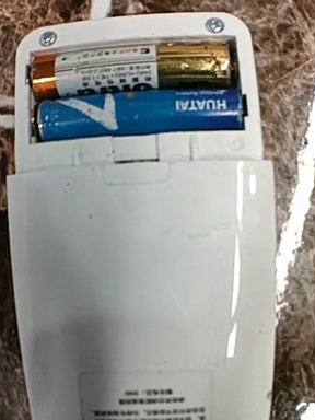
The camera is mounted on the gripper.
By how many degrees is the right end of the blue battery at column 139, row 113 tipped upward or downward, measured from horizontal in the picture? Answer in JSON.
{"direction": "up", "degrees": 3}
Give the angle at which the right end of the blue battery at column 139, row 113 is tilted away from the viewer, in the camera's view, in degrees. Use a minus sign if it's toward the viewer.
-5
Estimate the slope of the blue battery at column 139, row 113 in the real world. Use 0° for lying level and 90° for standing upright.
1°
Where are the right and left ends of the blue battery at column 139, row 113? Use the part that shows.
column 243, row 111 and column 35, row 122
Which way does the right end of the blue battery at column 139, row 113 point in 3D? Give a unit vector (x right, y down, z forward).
[1.00, -0.03, -0.04]
